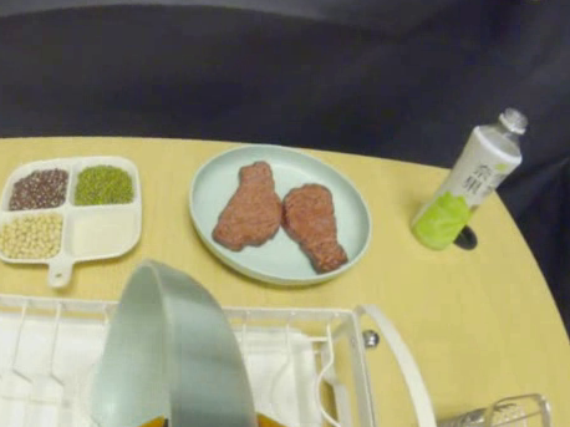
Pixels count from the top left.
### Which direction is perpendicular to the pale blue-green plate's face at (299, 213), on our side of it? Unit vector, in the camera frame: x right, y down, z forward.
x=0.19, y=-0.68, z=-0.71

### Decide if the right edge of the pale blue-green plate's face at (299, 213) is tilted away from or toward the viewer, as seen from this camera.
Away from the viewer

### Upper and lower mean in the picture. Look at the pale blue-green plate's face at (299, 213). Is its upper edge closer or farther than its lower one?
Farther

